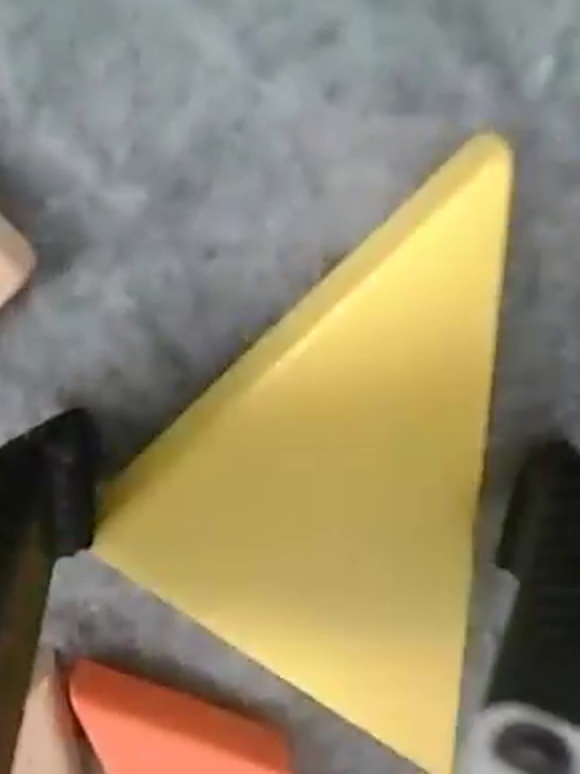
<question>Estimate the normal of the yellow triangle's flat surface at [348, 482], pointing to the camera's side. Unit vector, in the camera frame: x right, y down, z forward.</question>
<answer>(0.10, 0.52, -0.85)</answer>
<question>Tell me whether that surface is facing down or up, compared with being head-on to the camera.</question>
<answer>Down.</answer>
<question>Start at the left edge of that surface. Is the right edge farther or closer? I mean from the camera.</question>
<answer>Farther.</answer>
